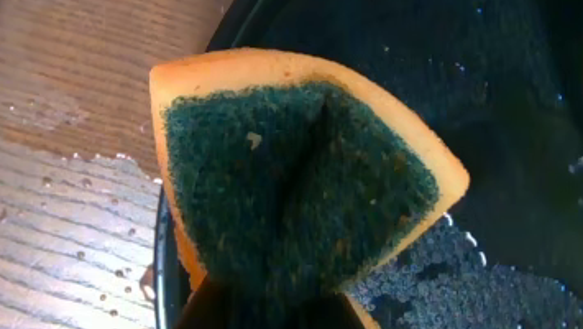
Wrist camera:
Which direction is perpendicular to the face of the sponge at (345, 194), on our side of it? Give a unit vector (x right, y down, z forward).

[0.04, -0.03, -1.00]

